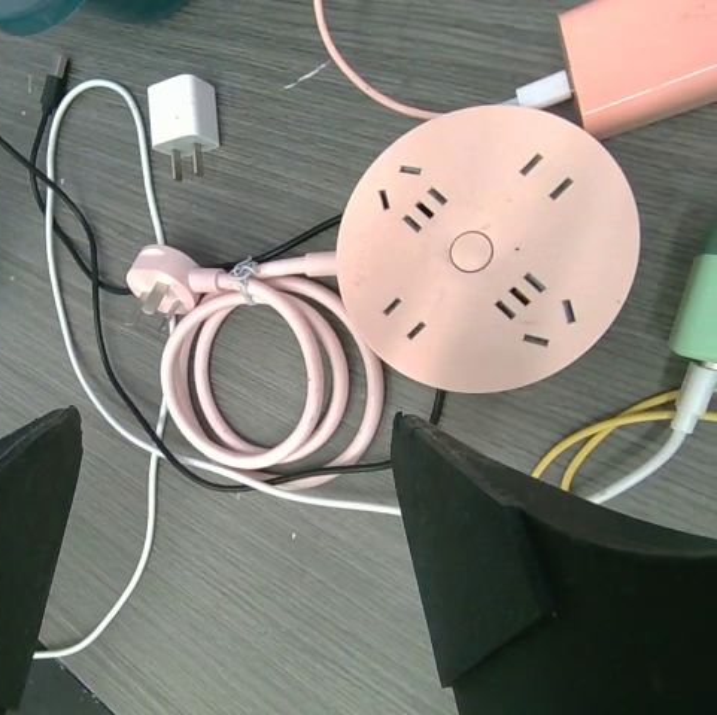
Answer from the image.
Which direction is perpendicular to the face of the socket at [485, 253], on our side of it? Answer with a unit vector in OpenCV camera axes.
(-0.31, 0.06, -0.95)
